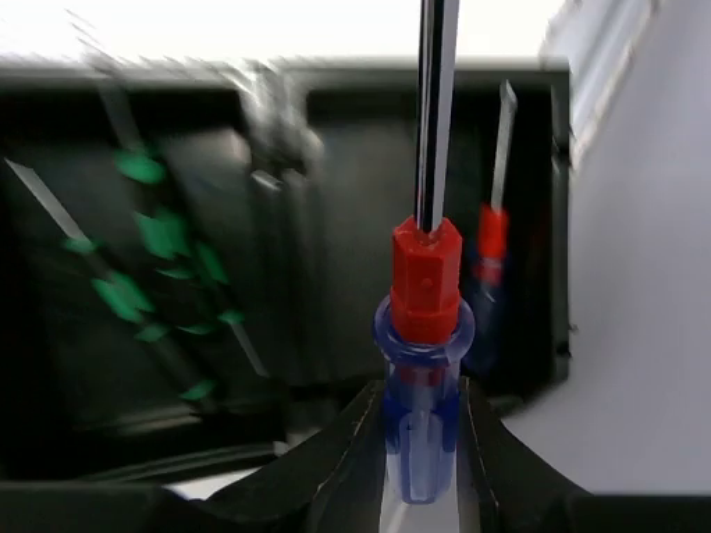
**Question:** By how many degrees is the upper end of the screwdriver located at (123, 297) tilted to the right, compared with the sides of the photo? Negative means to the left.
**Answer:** -38

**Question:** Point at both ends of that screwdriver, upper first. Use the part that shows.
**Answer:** (13, 156) and (214, 414)

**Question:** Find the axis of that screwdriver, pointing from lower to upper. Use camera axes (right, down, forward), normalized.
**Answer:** (-0.52, -0.85, -0.12)

